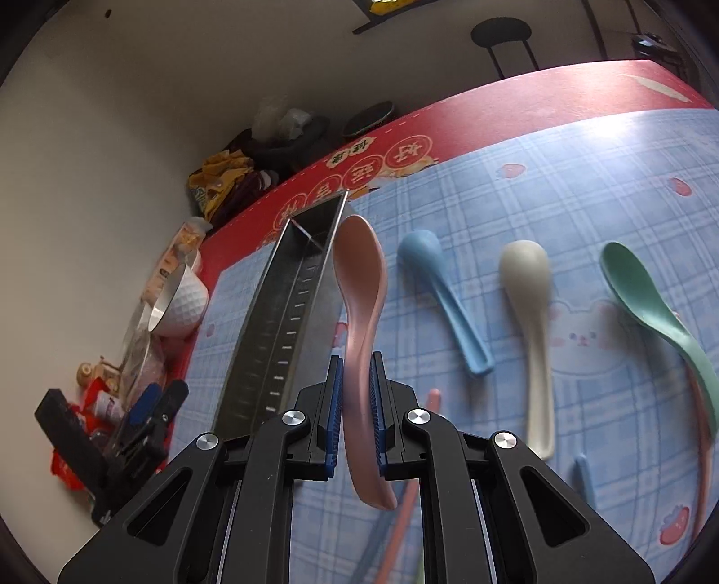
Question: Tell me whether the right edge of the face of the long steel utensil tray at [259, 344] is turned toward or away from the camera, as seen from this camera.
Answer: away

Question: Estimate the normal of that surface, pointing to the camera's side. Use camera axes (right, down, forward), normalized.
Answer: (0.82, -0.16, -0.56)

